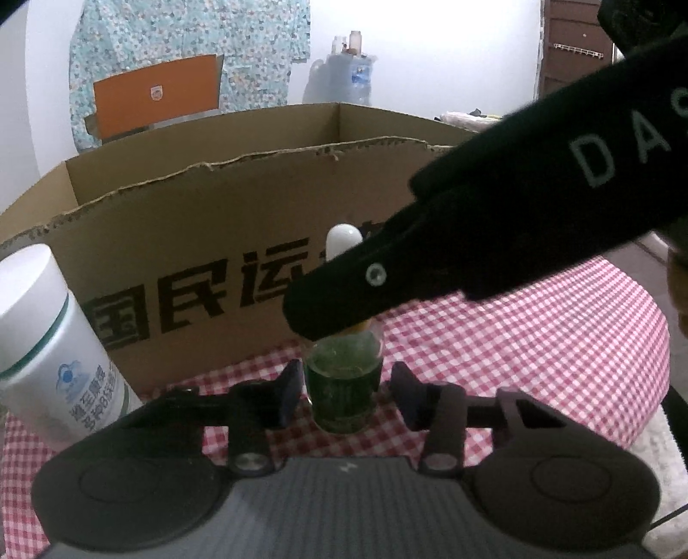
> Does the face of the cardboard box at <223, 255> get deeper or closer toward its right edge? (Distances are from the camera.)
Deeper
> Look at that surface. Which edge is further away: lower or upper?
Lower
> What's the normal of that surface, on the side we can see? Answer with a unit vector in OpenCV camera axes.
[0.49, 0.56, -0.67]
